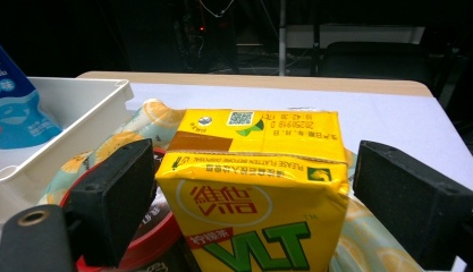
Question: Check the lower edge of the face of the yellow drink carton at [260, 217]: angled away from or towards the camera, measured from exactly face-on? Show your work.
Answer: Normal (right, down, forward): x=-0.17, y=0.58, z=-0.80
Result: Away.

